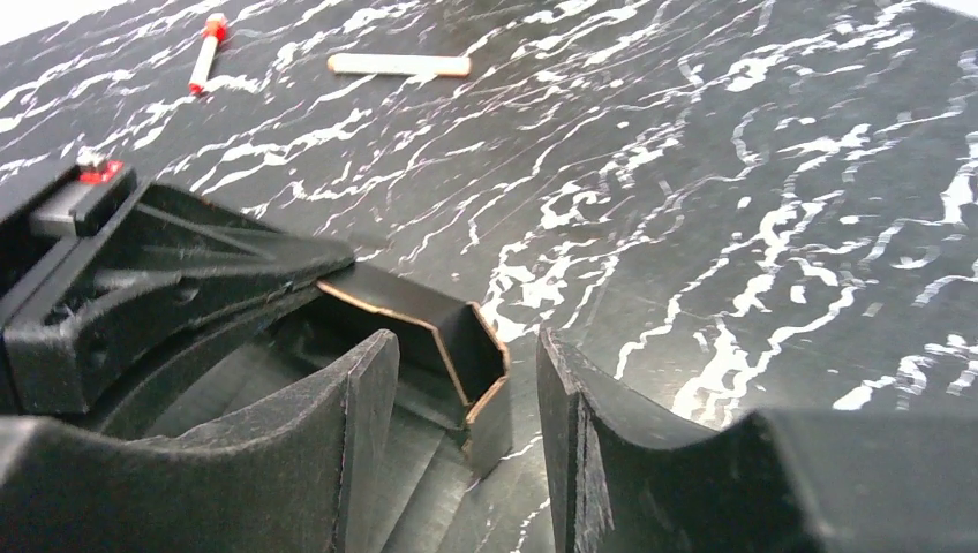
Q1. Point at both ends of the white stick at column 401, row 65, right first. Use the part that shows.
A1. column 471, row 67 and column 328, row 62

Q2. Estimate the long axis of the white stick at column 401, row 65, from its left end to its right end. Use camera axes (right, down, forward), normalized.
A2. [0.97, 0.12, -0.20]

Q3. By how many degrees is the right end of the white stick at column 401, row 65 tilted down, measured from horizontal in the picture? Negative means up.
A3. 2

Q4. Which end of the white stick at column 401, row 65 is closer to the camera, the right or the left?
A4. right

